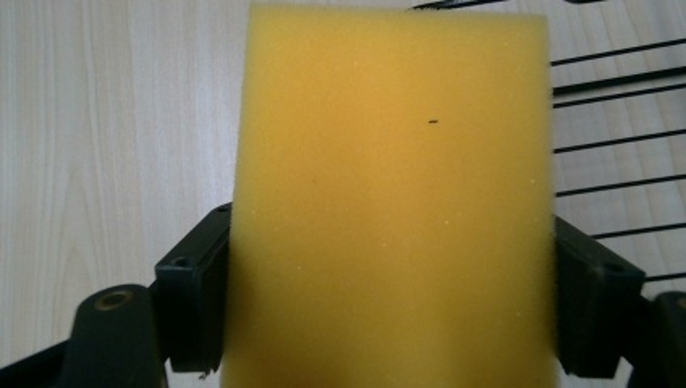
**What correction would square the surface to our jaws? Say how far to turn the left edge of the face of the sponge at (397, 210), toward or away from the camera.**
0°

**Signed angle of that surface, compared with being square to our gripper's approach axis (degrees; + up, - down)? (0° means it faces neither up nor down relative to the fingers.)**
21

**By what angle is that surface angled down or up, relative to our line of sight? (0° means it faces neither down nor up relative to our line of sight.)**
up by 1°

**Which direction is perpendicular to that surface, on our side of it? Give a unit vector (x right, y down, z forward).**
x=0.01, y=-0.06, z=-1.00

